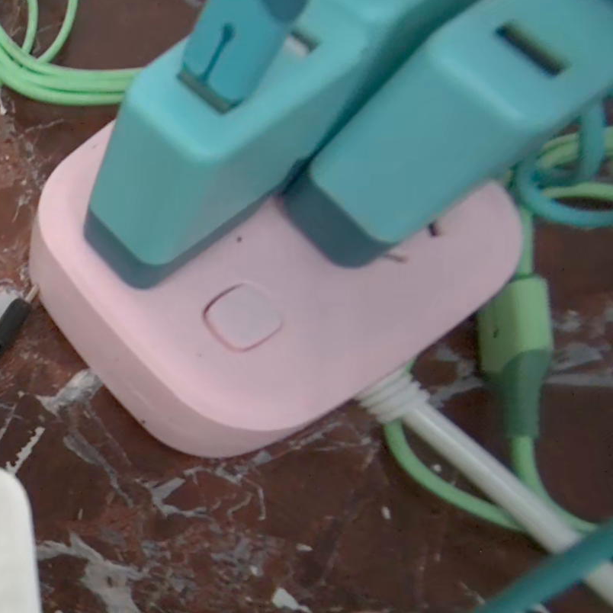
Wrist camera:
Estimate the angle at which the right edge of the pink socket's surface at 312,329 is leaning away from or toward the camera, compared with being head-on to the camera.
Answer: Away from the camera by 30 deg.
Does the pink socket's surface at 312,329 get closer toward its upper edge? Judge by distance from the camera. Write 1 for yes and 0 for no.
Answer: 0
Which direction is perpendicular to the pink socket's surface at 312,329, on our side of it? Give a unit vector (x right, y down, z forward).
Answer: x=0.45, y=-0.43, z=-0.78
